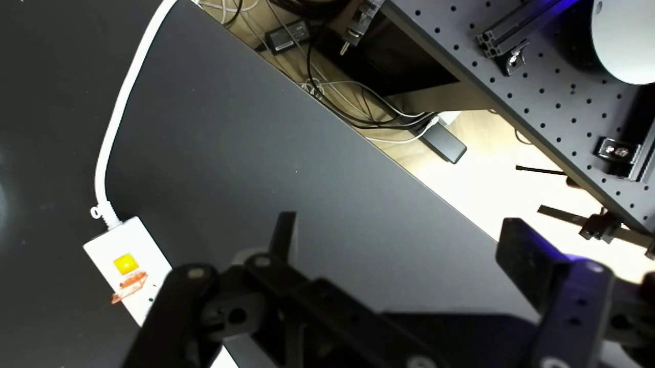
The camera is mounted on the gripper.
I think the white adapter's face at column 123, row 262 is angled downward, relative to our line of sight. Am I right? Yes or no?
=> Yes
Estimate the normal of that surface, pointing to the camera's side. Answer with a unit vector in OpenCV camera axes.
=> x=0.15, y=0.15, z=-0.98
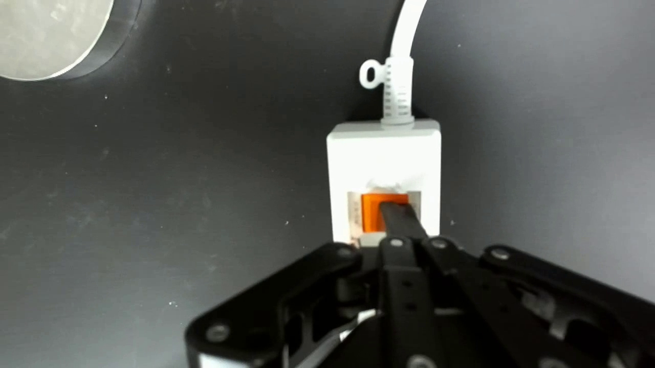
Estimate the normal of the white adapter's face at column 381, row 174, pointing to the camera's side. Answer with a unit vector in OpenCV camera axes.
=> x=-0.10, y=0.28, z=-0.96
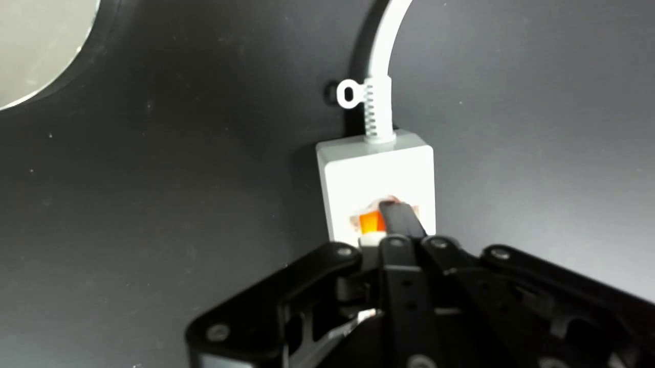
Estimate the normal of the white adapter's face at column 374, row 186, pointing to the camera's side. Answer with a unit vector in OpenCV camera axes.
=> x=0.16, y=0.35, z=-0.92
